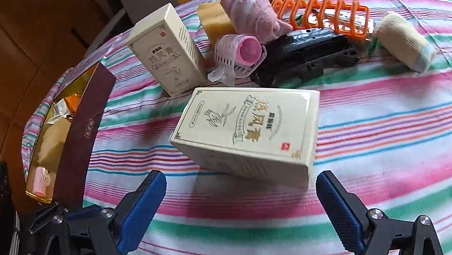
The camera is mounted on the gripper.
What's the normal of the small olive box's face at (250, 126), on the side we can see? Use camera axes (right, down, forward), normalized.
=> x=-0.38, y=-0.49, z=-0.79
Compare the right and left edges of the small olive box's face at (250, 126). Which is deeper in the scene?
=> the left edge
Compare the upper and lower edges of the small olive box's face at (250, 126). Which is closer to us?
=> the lower edge
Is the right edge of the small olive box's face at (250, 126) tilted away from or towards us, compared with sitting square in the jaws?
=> towards us
